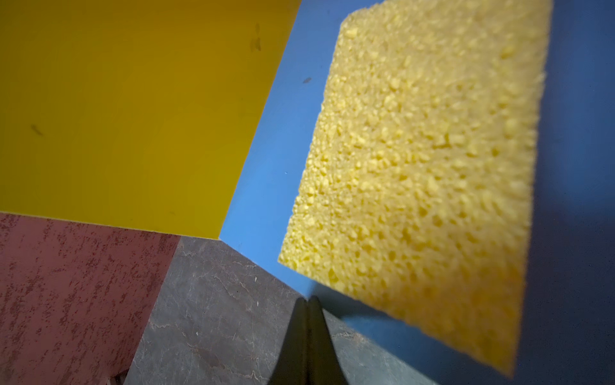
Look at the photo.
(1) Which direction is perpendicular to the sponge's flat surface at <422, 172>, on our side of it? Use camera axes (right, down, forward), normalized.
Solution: [-0.56, -0.25, -0.79]
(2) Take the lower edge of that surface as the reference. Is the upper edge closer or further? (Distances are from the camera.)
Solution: further
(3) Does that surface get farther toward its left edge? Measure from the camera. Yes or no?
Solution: yes
